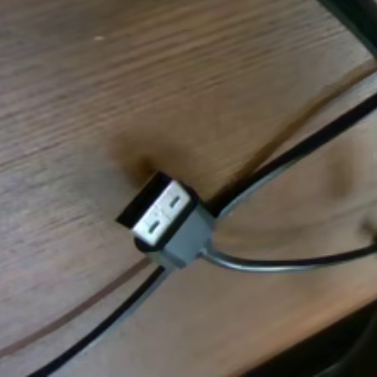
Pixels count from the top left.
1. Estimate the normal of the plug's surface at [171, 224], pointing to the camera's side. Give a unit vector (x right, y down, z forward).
[0.55, 0.58, -0.59]
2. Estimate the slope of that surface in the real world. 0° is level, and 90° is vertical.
23 deg
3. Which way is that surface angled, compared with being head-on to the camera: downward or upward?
down
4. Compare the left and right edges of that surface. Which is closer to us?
left
